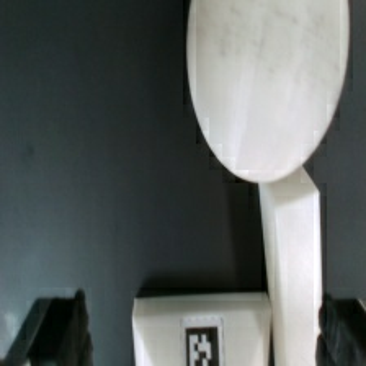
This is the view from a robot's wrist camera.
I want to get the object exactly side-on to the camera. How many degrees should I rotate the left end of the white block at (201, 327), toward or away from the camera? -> turn it away from the camera by 4°
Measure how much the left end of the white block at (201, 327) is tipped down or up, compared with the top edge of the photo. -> down by 3°
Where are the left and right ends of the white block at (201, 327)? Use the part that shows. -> (132, 330) and (271, 324)
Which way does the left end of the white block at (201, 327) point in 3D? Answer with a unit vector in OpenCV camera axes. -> x=-1.00, y=0.02, z=-0.01
